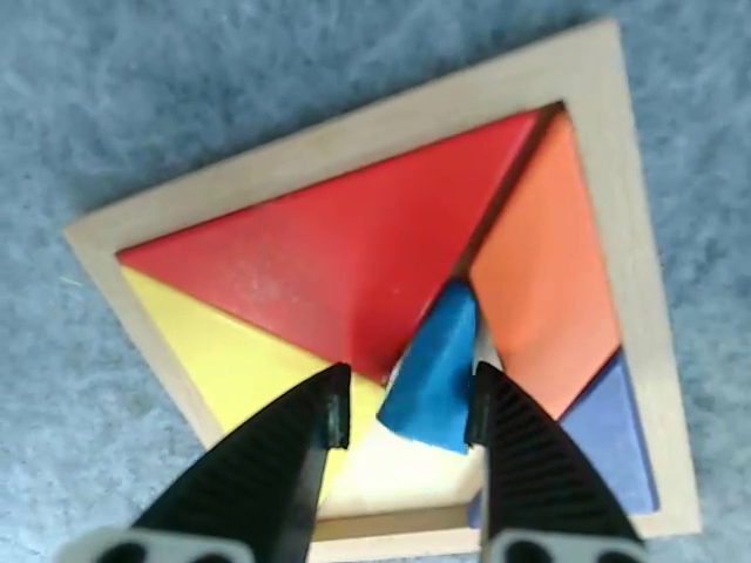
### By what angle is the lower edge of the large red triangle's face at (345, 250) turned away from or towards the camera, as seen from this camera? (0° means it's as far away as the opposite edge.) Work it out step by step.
Normal (right, down, forward): (-0.19, 0.47, -0.86)
Result: Away by 25 deg

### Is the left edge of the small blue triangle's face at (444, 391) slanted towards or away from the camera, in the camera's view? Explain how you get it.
Normal (right, down, forward): (0.39, 0.24, -0.89)
Result: Towards

